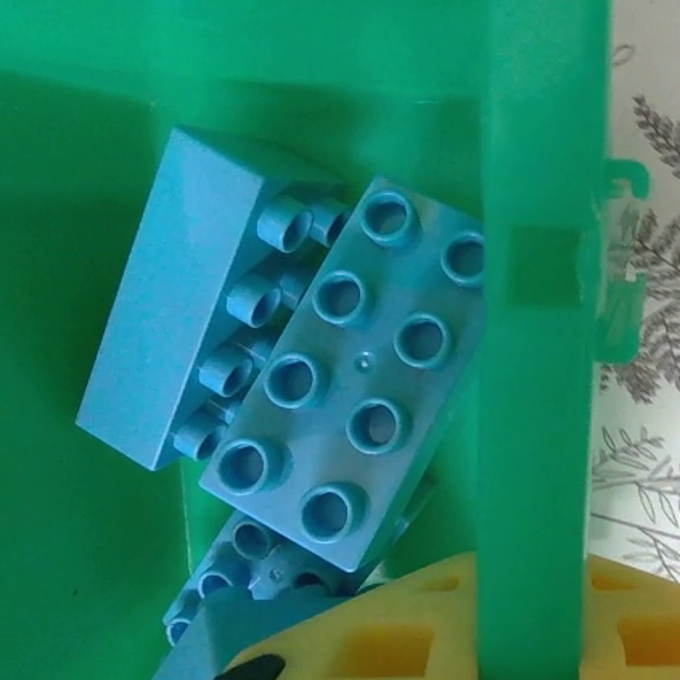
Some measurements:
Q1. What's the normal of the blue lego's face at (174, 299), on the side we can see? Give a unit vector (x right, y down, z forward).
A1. (-0.38, 0.18, -0.91)

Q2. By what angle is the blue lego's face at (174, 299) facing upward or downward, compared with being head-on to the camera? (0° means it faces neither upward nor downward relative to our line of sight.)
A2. 9° down

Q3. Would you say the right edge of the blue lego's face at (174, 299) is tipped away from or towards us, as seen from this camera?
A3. Towards

